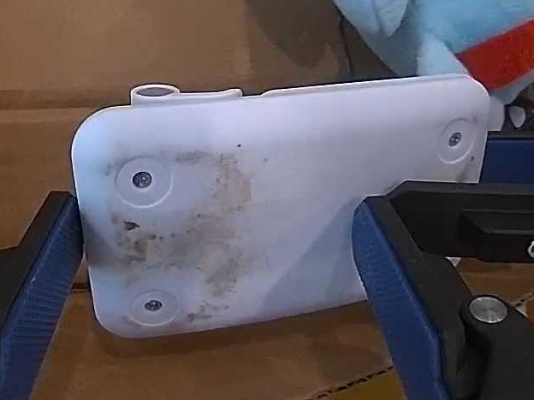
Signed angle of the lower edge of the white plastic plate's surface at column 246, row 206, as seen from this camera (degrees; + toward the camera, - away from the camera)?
-29
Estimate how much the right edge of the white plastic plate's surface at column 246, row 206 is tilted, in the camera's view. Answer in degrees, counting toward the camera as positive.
-15
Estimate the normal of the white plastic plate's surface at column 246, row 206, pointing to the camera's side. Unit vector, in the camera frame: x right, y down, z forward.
[0.26, 0.46, -0.85]
